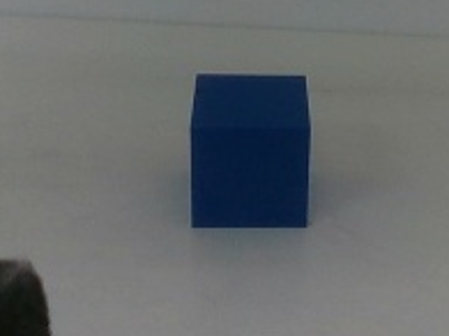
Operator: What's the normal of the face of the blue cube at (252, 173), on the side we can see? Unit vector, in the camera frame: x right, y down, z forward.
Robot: [-0.01, 0.58, -0.82]
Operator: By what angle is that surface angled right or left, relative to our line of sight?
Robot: right by 1 degree
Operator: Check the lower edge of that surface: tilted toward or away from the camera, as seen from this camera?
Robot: away
